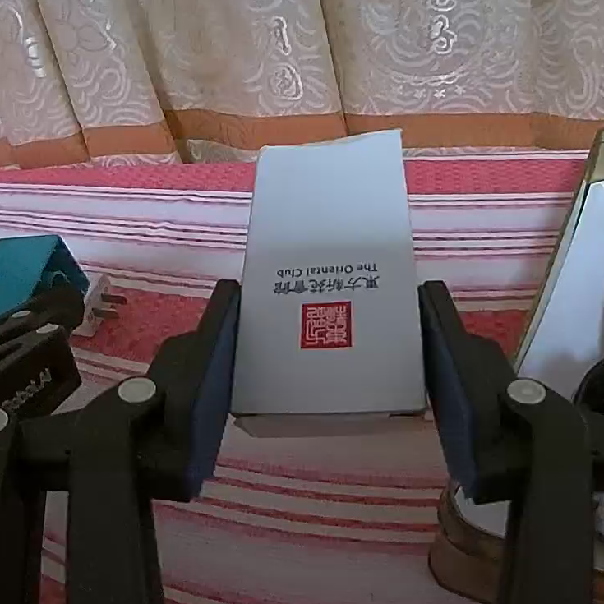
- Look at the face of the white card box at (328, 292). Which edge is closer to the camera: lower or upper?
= Lower
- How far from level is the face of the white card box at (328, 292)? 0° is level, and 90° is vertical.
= 25 degrees
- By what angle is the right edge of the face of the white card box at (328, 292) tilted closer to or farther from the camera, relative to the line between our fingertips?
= Closer by 9 degrees
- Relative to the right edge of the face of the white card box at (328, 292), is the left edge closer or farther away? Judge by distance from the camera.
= Farther away
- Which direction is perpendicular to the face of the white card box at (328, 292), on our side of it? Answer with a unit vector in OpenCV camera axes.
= [-0.19, -0.40, -0.89]
